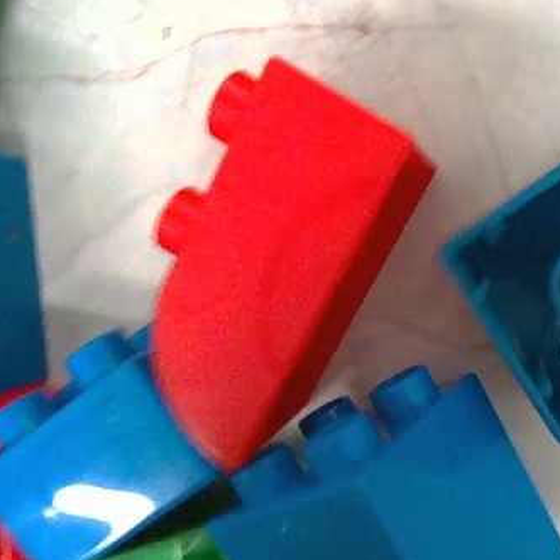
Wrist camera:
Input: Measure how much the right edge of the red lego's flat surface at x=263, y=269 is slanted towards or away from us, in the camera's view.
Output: Towards by 19°.
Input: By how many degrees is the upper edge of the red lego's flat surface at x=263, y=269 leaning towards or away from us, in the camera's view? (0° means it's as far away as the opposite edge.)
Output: Towards by 2°.
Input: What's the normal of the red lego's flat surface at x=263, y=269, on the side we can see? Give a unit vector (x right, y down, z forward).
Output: [-0.30, 0.05, -0.95]
